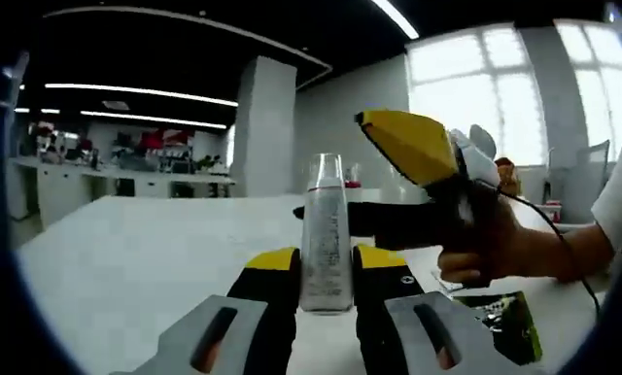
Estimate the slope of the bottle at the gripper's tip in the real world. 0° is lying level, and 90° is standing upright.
43°
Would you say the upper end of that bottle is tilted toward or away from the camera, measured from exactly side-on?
Away from the camera
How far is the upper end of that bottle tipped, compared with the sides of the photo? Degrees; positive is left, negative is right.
0
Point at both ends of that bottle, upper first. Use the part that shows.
<326, 153> and <326, 313>
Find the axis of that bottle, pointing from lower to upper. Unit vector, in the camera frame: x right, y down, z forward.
[0.05, -0.74, 0.67]
